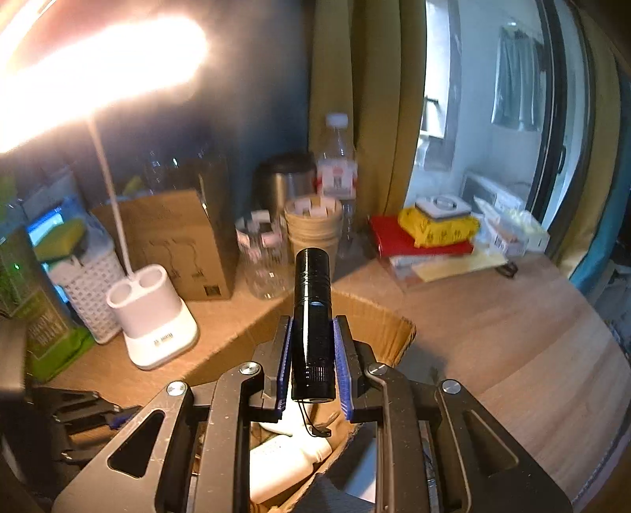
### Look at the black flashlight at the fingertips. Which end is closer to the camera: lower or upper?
lower

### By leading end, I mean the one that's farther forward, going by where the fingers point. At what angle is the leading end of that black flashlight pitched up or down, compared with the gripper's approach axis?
38 deg up

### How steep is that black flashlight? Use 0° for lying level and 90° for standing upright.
17 deg

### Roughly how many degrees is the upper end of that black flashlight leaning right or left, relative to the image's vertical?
0 deg

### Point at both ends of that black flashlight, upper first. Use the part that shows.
(314, 247) and (312, 402)

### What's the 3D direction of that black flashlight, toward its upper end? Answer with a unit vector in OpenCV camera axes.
[0.00, -0.80, 0.61]

